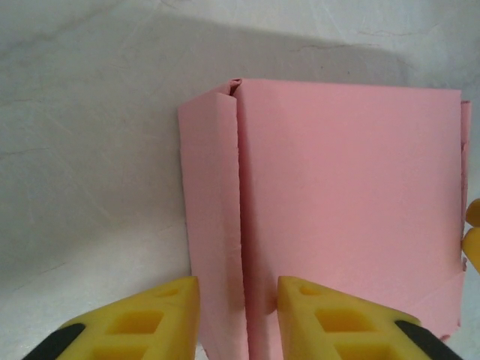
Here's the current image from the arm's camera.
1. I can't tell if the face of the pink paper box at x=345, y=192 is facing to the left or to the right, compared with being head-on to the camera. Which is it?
right
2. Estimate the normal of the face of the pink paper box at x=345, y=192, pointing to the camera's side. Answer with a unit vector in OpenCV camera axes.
[0.52, 0.06, -0.85]
